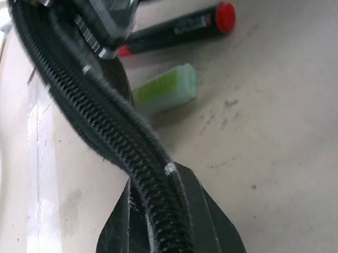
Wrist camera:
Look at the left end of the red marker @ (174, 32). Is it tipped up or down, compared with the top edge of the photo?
down
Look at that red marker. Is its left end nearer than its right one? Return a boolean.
false
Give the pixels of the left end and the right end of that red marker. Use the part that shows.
(118, 49) and (235, 14)
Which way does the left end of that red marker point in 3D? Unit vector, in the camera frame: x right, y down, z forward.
[-0.74, -0.04, 0.67]
